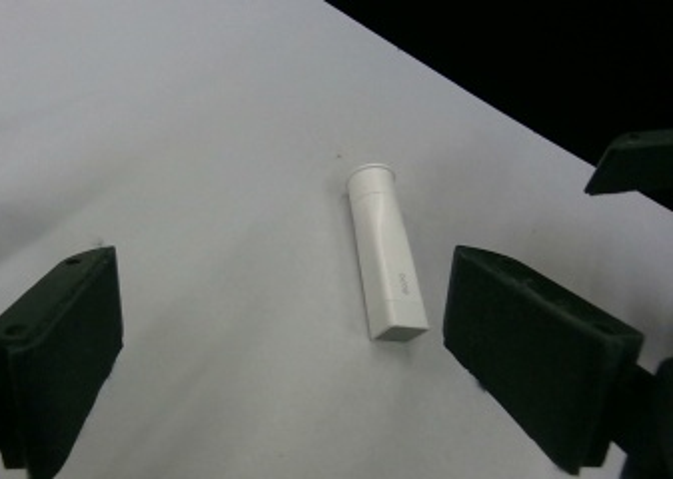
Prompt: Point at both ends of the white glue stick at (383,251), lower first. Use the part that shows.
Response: (399,341) and (367,164)

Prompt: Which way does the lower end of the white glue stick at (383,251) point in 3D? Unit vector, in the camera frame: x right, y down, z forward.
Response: (0.11, 0.86, -0.50)

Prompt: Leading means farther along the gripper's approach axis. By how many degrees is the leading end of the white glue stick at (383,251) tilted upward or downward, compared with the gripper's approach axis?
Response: 42 degrees upward

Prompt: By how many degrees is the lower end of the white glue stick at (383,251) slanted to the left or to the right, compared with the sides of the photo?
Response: 11 degrees to the right

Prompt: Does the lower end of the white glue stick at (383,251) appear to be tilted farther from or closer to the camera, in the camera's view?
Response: closer to the camera

